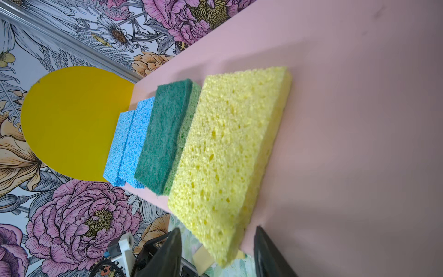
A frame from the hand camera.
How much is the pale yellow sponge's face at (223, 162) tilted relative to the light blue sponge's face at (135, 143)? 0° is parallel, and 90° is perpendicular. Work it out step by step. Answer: Normal (right, down, forward): [-0.59, -0.26, -0.77]
Other normal: [-0.63, -0.25, -0.74]
Result: 3°
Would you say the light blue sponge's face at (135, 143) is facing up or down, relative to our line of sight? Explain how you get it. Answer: Normal (right, down, forward): [-0.63, -0.25, -0.74]
Result: up
